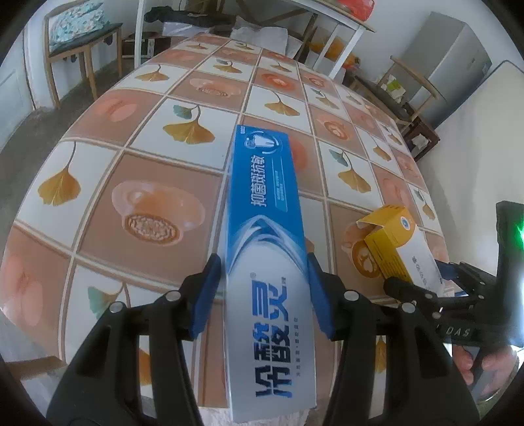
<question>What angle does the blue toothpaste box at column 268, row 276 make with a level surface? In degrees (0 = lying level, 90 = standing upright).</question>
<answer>5°</answer>
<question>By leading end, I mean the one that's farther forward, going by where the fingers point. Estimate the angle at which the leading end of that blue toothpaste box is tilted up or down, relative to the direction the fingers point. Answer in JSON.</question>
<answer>{"direction": "up", "degrees": 39}</answer>
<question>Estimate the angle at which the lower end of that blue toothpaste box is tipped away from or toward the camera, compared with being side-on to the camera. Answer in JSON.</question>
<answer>{"direction": "toward", "degrees": 32}</answer>
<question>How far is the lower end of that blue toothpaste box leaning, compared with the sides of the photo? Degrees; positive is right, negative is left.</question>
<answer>3</answer>
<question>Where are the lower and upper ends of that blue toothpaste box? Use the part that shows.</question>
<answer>column 277, row 422 and column 259, row 124</answer>
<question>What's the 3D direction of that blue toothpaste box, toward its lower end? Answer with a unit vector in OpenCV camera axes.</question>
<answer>[0.04, 0.82, -0.57]</answer>
